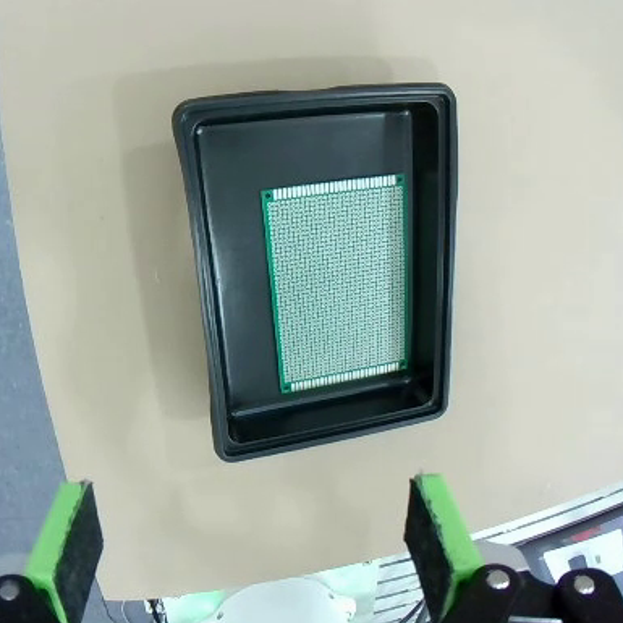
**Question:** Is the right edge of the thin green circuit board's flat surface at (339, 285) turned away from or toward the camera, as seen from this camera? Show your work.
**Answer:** Normal (right, down, forward): (0.28, 0.37, -0.88)
Result: away from the camera

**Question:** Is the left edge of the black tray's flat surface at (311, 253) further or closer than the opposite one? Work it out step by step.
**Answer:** Normal (right, down, forward): (0.29, 0.37, -0.88)
Result: closer

